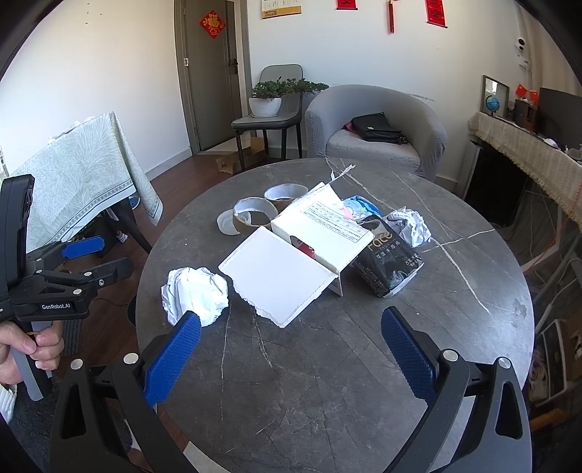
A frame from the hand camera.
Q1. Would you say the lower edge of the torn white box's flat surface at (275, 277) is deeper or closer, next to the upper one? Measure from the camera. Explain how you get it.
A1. Normal (right, down, forward): [-0.19, -0.55, -0.82]
Result: Closer

